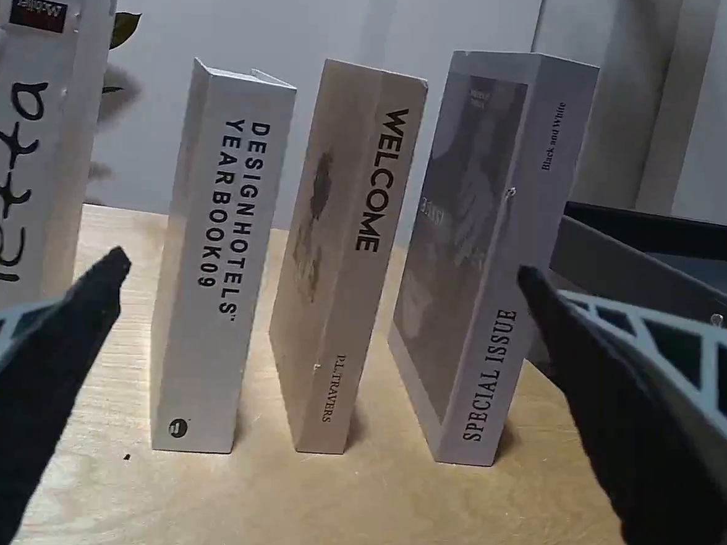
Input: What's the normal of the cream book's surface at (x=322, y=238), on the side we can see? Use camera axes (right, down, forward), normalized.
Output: (-0.94, -0.11, -0.32)
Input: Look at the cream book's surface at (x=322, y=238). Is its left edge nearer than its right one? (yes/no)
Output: no
